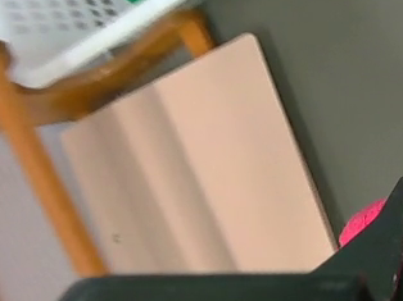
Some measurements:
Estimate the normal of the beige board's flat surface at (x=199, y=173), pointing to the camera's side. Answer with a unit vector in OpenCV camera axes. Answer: x=-0.64, y=0.14, z=-0.75
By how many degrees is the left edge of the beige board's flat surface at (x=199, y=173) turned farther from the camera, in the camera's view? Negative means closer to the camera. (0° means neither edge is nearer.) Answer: 41
